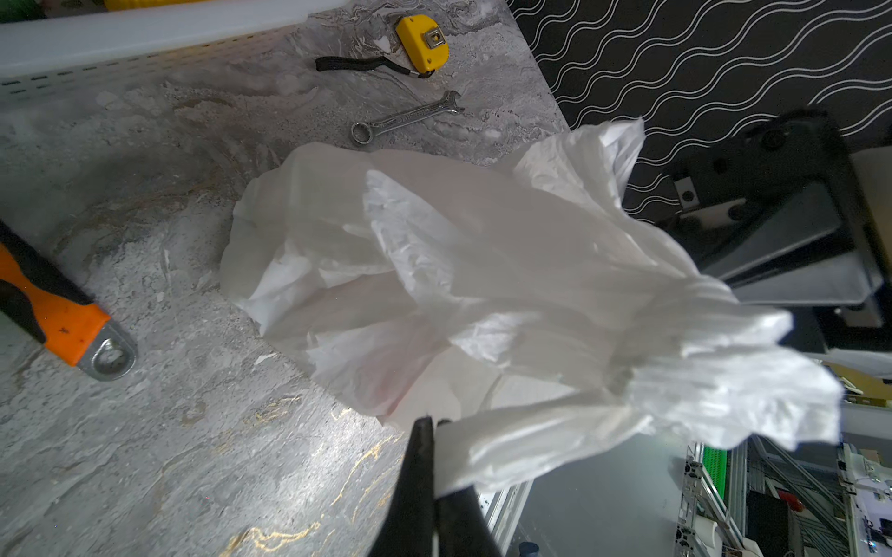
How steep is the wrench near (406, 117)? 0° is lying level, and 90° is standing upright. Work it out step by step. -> Ends: left (351, 136); right (462, 99)
Axis, right to left (right, down, forward): (-0.65, 0.50, -0.57)
Up: (0.60, -0.12, -0.79)
Result: 1°
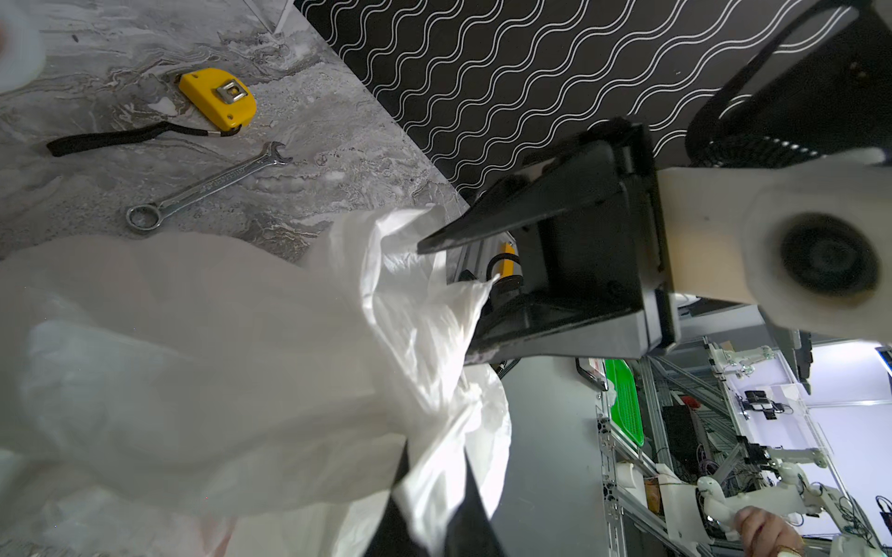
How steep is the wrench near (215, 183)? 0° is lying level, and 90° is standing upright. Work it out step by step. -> Ends: right (287, 148); left (129, 225)
Axis, left to right (right, down, forward): (0.37, -0.61, 0.70)
Up: (0.70, -0.32, -0.64)
Result: 0°
